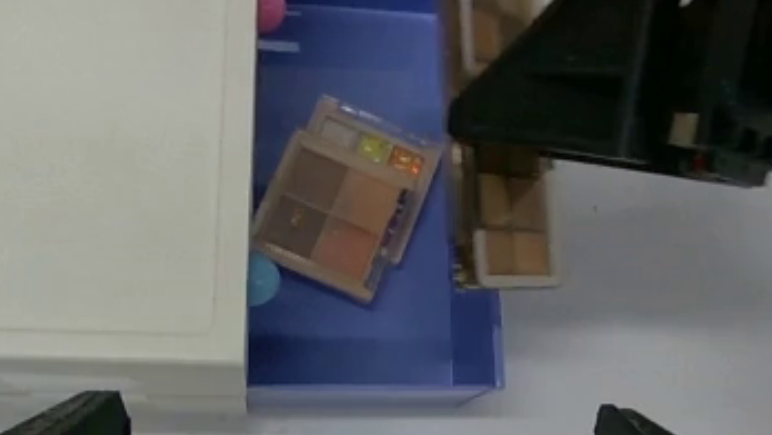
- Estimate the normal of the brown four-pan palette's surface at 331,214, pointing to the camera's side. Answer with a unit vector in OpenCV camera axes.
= x=0.19, y=-0.30, z=-0.93
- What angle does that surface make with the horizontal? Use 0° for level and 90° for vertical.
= 3 degrees
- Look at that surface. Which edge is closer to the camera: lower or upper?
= The lower edge
